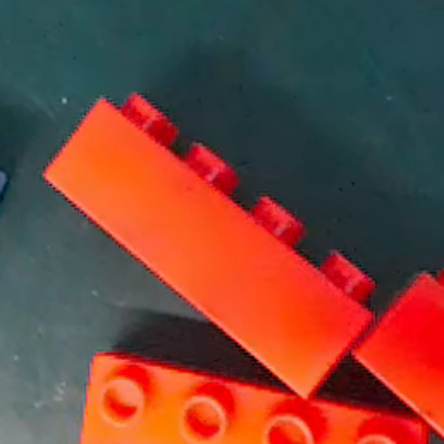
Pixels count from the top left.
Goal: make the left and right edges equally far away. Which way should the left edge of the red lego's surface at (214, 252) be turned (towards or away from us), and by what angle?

turn it towards us by 7°

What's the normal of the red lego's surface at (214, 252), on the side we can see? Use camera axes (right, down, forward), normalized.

[-0.11, -0.07, -0.99]

